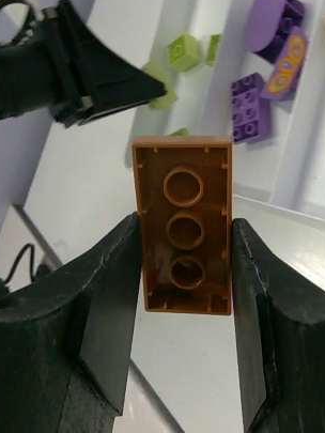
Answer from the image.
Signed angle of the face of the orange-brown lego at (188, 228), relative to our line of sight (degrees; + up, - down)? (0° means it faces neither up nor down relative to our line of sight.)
-25

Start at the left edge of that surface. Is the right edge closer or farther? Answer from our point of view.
closer

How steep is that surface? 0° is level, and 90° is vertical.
49 degrees

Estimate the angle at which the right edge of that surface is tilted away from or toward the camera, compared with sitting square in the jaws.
5 degrees toward

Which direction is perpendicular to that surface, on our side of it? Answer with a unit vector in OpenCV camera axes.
x=-0.19, y=0.40, z=-0.90

